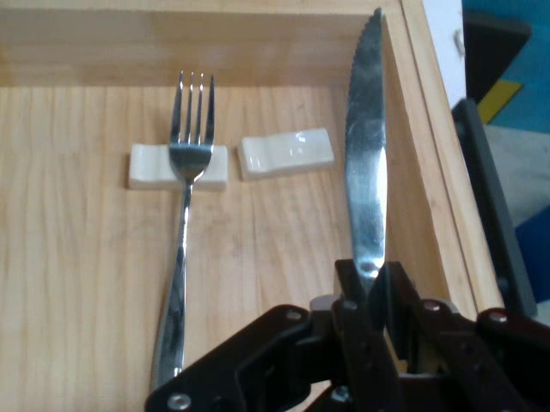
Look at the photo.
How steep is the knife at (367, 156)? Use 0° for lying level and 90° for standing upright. 18 deg.
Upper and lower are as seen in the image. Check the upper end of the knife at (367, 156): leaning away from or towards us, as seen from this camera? Away from us.
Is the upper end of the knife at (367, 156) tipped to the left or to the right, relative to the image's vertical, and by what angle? 0 deg.
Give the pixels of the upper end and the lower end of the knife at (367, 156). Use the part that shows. (368, 9) and (368, 295)
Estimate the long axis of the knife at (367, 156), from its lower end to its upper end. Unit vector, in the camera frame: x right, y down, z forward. x=0.01, y=-1.00, z=0.08
